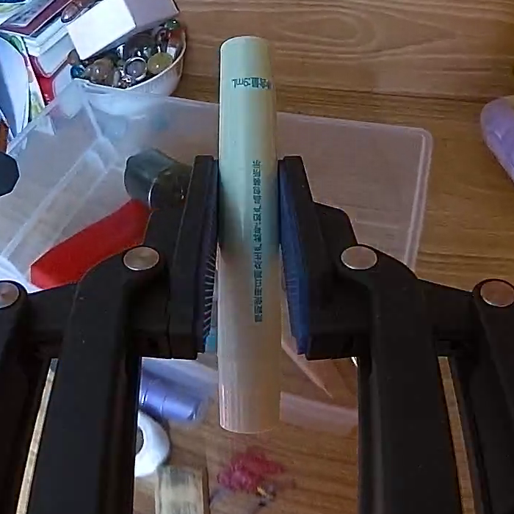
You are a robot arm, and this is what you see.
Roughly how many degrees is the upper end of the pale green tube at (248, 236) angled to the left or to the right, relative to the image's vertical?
left by 1 degree
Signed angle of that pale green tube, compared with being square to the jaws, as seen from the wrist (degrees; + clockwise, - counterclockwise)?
-1
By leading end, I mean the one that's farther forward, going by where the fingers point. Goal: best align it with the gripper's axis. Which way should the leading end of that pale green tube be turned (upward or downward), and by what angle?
turn it down by 52 degrees
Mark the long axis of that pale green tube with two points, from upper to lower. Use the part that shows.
(244, 36) and (251, 433)
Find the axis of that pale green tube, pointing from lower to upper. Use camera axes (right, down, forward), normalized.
x=-0.02, y=-1.00, z=-0.04
